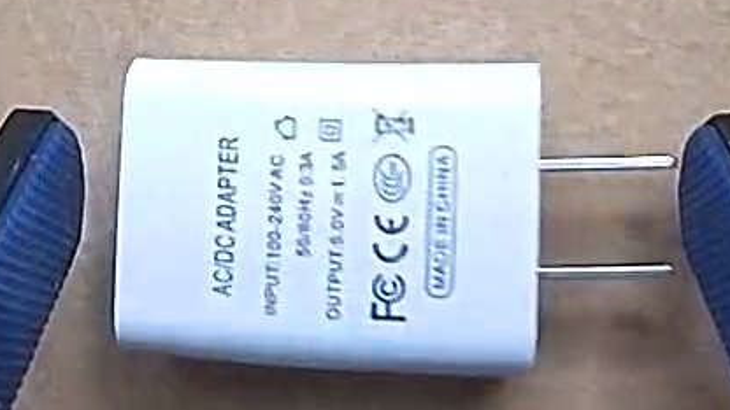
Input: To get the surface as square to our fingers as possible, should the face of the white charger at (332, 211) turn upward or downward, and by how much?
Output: Turn it 32 degrees down
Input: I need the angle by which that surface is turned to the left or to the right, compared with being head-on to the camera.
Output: 7 degrees left
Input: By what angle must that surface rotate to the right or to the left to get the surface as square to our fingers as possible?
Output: Turn it 6 degrees right
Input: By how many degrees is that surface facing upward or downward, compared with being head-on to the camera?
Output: 2 degrees down
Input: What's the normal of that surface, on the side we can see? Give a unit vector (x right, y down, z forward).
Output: (-0.10, 0.03, -0.99)
